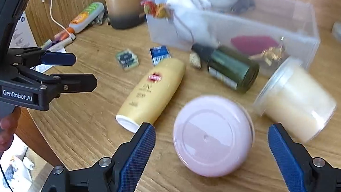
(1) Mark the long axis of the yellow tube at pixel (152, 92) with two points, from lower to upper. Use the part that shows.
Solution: (124, 128) and (183, 57)
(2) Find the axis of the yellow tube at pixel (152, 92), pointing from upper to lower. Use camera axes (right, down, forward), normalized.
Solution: x=-0.50, y=0.67, z=-0.55
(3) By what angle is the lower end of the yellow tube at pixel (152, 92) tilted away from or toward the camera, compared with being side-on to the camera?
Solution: toward the camera by 33°
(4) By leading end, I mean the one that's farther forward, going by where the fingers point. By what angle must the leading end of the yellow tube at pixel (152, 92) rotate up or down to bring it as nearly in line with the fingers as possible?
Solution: turn it down by 26°
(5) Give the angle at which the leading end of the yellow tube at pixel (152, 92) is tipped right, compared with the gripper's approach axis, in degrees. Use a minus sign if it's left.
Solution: 23
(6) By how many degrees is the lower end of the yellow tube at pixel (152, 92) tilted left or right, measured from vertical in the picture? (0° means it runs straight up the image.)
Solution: left by 40°
